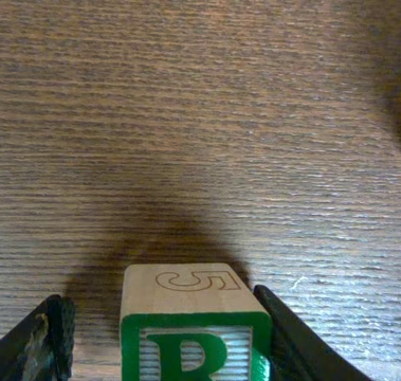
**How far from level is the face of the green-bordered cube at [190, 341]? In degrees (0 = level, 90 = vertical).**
1°

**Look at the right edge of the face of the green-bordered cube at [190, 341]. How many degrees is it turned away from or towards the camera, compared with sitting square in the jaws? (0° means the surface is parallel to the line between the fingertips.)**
Away by 2°

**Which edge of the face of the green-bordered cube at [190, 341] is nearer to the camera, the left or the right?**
Left

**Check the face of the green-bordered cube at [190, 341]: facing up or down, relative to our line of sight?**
Down

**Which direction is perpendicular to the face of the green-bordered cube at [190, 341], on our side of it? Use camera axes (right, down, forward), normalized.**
(0.18, 0.13, -0.97)

